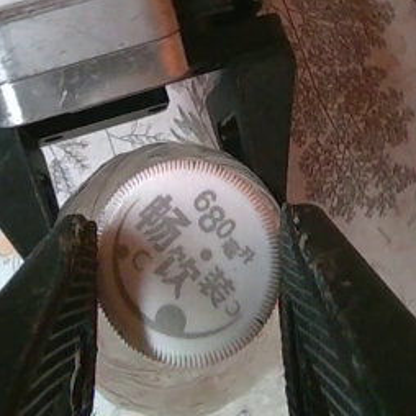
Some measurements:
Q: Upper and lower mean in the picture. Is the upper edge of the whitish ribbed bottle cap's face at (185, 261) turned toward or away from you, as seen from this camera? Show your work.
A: Normal (right, down, forward): x=0.09, y=0.15, z=-0.98
Result: Toward
